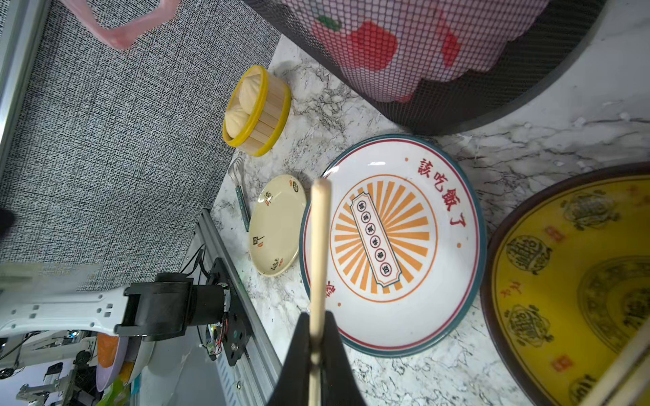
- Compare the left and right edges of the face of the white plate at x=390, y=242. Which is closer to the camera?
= Right.
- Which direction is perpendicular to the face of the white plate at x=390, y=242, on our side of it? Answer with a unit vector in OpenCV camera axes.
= x=-0.69, y=-0.24, z=-0.69
